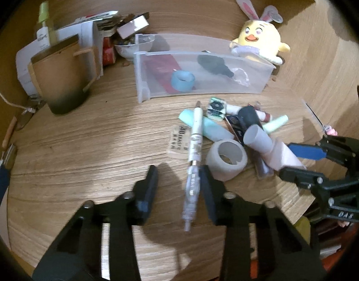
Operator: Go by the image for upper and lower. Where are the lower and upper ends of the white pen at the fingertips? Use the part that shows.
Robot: (187,231) and (198,101)
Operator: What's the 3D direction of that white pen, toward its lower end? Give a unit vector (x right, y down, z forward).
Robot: [-0.13, 0.85, -0.50]
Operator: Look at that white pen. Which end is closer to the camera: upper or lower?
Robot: the lower end
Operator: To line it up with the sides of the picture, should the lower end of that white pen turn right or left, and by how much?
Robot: turn it right by 5°
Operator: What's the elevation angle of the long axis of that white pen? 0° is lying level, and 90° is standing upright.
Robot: 7°
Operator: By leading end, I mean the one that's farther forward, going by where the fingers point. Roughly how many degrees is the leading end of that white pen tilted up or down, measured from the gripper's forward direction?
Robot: up by 42°
